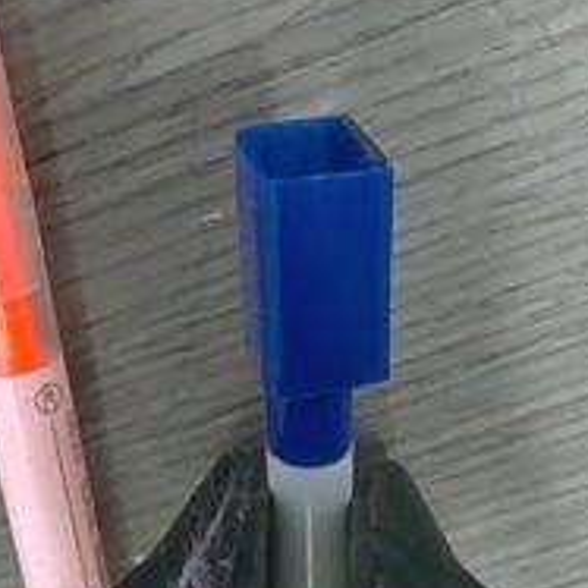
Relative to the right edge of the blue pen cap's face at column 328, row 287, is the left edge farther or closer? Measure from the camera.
closer
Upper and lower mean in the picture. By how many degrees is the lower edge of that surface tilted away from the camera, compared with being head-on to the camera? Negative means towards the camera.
24
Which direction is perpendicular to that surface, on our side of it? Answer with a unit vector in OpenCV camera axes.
(0.19, 0.41, -0.89)
